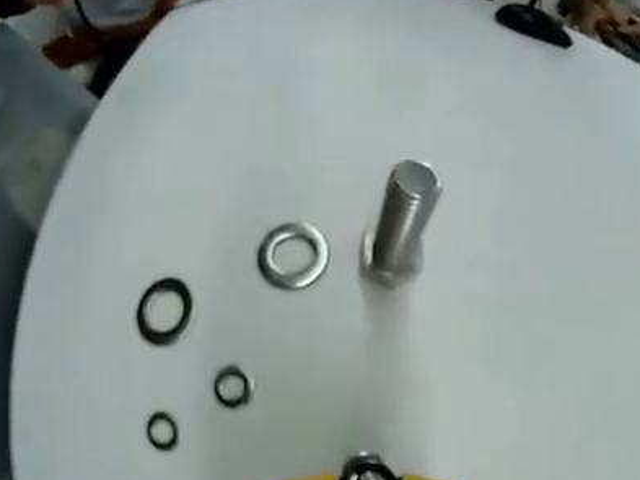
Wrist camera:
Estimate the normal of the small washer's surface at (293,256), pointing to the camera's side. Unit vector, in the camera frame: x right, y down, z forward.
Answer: [-0.04, -0.49, -0.87]
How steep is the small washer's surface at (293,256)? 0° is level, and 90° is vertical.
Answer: 0°.
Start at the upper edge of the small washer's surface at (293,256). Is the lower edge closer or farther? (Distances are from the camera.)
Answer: Closer.
